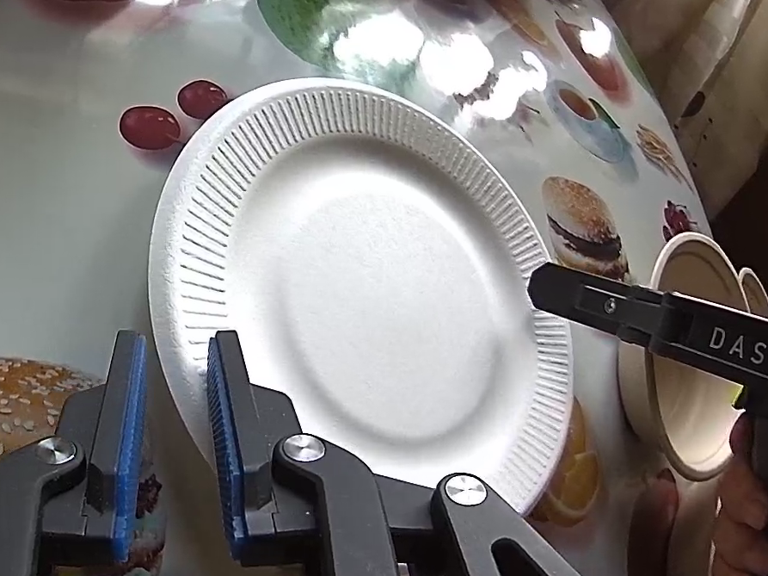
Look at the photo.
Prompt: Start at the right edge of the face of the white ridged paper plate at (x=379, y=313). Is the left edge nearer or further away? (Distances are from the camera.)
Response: nearer

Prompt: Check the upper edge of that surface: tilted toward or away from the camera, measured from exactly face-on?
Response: away from the camera

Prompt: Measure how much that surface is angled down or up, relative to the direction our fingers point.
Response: up by 43°

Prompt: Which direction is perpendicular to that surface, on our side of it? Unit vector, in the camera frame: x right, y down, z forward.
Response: (0.60, -0.33, -0.73)

